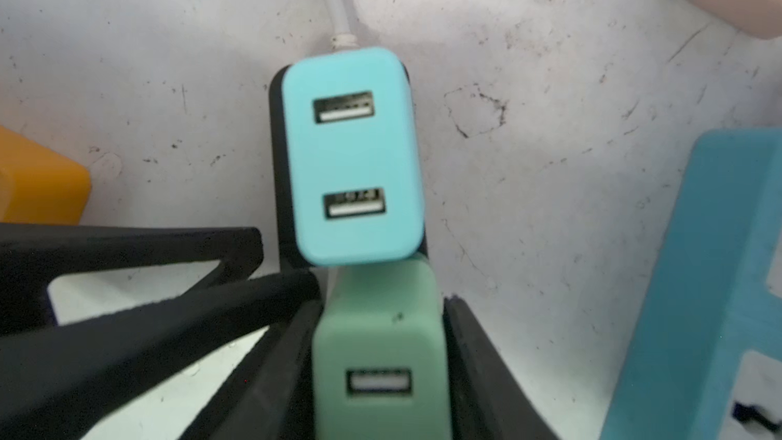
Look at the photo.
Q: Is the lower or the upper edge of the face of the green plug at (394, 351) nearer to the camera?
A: The upper edge
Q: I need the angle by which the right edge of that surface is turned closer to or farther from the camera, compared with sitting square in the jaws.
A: Closer to the camera by 5 deg
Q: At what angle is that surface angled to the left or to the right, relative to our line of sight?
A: To the left by 2 deg
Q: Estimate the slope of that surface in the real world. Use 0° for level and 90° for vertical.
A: 2 deg
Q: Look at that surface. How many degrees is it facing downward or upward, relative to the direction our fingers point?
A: Upward by 30 deg
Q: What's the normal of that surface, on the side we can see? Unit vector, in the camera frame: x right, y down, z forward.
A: x=-0.04, y=0.20, z=-0.98
